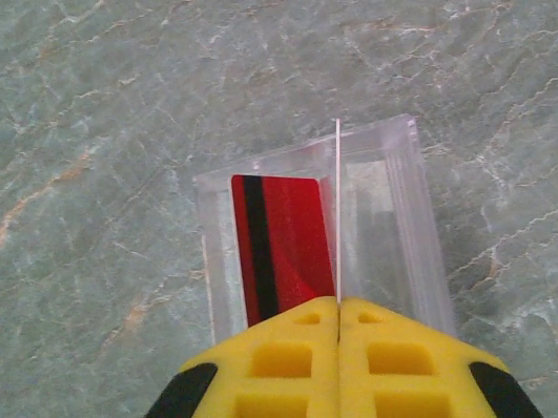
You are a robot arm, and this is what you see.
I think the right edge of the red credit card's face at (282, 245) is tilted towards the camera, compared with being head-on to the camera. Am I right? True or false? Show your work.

Normal (right, down, forward): [0.71, -0.19, -0.68]
Result: false

